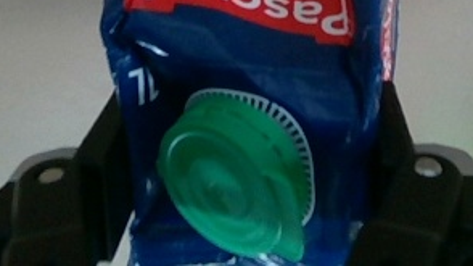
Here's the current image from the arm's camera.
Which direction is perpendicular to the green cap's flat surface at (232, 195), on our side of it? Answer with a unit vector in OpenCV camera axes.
[-0.29, 0.64, -0.71]

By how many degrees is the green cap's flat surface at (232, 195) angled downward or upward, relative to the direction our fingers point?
Down by 13 deg

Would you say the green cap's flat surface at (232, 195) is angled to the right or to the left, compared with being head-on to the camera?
Left

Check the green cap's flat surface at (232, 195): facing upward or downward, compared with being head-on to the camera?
Down

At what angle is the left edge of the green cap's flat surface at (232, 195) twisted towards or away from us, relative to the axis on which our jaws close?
Away by 13 deg

